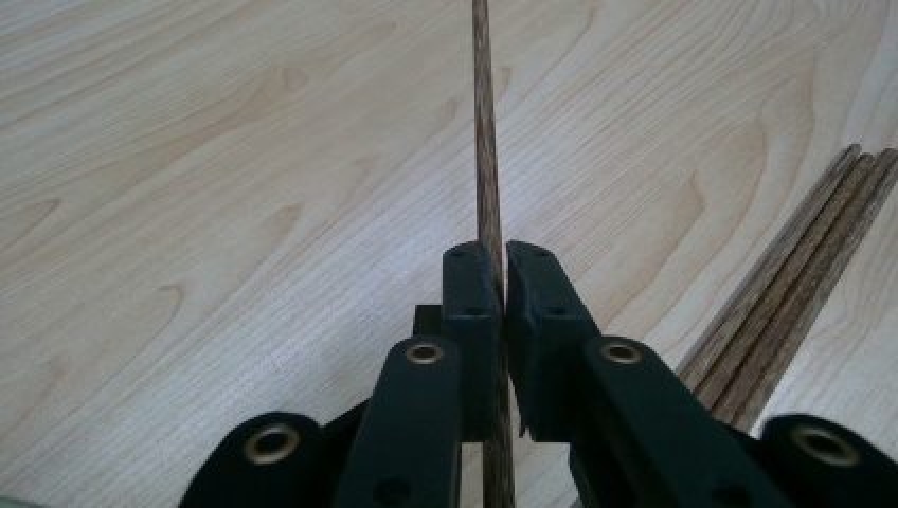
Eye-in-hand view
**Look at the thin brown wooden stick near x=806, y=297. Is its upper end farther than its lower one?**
yep

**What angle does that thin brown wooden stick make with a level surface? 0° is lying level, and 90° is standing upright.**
1°

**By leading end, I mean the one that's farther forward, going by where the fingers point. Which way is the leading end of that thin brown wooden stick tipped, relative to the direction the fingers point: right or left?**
right

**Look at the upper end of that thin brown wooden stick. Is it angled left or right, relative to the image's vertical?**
right

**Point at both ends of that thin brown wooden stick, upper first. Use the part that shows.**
x=896, y=151 and x=730, y=424

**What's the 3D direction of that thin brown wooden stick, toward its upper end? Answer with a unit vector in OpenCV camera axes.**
[0.68, -0.64, 0.35]

